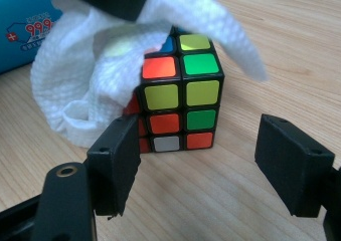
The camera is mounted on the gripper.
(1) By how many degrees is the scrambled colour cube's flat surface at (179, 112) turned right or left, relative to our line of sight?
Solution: right by 5°
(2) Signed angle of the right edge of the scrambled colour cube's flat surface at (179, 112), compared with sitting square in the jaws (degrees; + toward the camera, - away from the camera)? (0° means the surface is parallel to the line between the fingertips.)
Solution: -3
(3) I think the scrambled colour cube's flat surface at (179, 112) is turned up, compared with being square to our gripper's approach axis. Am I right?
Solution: no
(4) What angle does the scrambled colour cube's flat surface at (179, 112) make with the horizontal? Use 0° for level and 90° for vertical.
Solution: 85°
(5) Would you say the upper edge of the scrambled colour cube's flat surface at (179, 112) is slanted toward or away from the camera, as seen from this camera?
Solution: toward the camera
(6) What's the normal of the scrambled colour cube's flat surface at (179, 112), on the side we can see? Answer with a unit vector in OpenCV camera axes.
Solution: [0.04, 0.71, -0.70]
